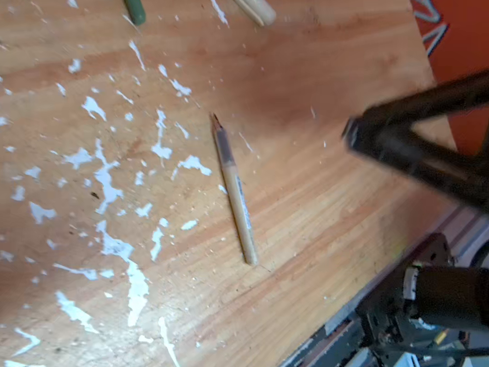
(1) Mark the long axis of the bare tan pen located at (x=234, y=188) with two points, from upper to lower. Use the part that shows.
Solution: (x=214, y=112) and (x=254, y=265)
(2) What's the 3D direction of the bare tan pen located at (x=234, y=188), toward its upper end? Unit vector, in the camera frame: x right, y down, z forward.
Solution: x=-0.26, y=-0.96, z=0.00
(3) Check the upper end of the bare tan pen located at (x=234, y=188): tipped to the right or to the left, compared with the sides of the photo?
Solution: Left
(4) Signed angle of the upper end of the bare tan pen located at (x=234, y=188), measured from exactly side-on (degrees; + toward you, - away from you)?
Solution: 1
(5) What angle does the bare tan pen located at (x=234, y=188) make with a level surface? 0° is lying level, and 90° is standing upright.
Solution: 0 deg
